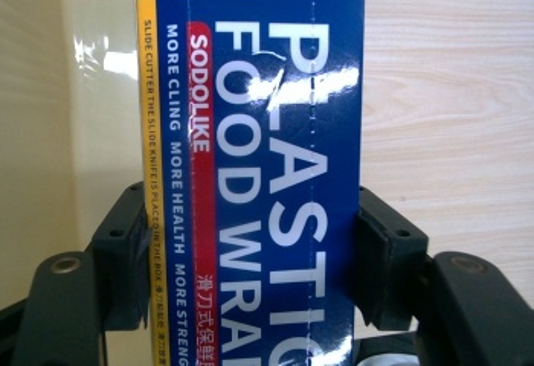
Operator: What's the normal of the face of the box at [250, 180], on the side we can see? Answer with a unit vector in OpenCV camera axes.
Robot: [0.22, 0.09, -0.97]
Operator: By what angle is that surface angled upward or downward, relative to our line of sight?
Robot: 5° down.
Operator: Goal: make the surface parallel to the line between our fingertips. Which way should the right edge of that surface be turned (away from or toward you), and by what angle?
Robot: Turn it 3° toward me.
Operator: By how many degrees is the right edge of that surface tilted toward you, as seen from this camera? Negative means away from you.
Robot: -10
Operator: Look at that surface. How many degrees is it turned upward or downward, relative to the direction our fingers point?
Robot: 12° up.
